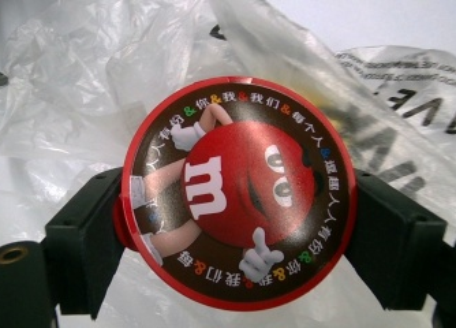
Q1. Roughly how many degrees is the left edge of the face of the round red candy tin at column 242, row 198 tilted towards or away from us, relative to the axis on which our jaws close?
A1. towards us by 1°

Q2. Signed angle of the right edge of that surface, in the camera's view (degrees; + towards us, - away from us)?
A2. -9

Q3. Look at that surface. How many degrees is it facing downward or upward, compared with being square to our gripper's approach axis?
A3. upward by 27°

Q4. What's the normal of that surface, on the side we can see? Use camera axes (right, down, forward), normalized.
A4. [0.11, -0.15, -0.98]

